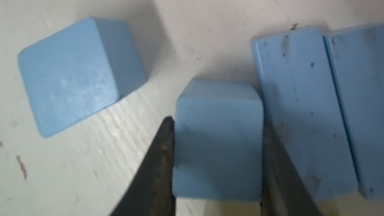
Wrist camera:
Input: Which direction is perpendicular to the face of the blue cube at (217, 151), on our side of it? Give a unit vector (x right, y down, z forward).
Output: [-0.14, 0.16, -0.98]
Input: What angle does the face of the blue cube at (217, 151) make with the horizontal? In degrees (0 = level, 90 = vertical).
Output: 7 degrees
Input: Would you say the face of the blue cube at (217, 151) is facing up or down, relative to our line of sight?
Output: down
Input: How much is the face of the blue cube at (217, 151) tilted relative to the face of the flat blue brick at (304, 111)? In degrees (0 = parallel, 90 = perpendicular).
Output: 8 degrees
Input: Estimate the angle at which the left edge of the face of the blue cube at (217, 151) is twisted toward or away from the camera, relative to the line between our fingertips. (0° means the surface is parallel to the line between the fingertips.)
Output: 2 degrees away
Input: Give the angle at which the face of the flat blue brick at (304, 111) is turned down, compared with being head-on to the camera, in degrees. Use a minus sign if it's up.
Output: 17
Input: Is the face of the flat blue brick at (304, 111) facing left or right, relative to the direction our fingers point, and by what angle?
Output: 2 degrees right
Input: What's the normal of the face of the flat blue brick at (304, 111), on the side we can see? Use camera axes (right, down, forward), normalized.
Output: [-0.08, 0.28, -0.96]
